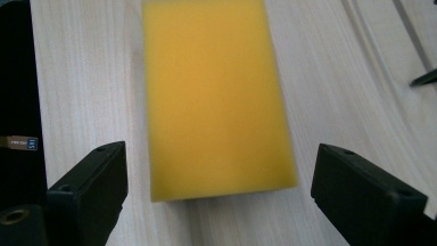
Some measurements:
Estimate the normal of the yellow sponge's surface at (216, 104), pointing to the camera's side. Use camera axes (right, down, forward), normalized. (0.07, -0.27, -0.96)
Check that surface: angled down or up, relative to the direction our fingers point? up
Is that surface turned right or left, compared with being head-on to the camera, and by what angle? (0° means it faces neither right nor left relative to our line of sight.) 4 deg right
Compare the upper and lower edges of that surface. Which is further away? the upper edge
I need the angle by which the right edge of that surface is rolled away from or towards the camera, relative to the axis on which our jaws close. 2 deg towards the camera
